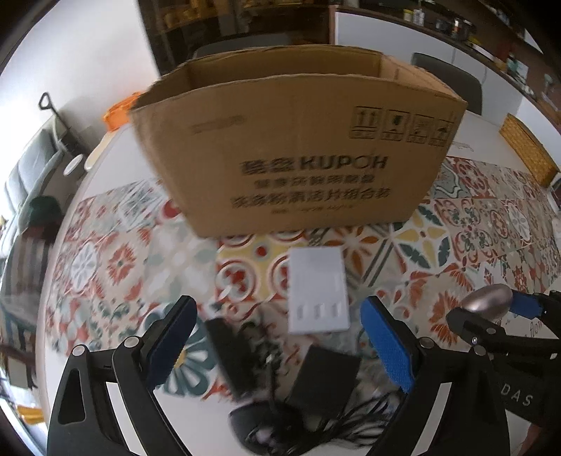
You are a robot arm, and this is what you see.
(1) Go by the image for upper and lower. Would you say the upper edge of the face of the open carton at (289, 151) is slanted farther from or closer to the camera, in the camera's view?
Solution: Closer.
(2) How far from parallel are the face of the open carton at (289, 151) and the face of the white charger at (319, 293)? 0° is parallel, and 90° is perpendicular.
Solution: 90 degrees.
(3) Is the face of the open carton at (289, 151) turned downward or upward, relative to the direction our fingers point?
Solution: Down.
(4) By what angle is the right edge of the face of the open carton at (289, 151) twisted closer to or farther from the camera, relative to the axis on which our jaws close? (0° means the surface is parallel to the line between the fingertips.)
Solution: 3 degrees farther.
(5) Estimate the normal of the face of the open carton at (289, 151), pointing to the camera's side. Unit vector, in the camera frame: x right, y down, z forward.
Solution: (0.06, 0.84, -0.53)
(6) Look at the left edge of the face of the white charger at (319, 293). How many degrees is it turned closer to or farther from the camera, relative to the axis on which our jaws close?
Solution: 5 degrees farther.
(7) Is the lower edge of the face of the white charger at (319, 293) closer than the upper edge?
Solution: Yes.
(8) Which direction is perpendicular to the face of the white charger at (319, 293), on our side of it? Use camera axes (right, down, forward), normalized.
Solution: (-0.06, -0.53, -0.85)
